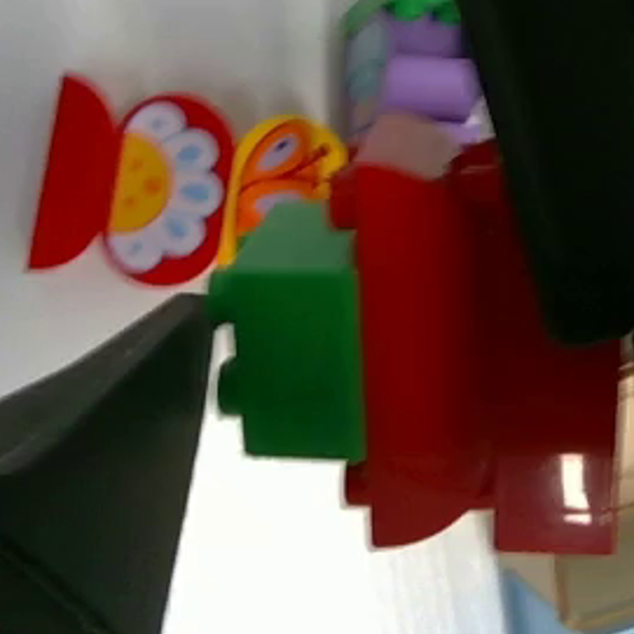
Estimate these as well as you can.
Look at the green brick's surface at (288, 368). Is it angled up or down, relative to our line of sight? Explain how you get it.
Normal (right, down, forward): (-0.28, 0.38, -0.88)
Result: Down
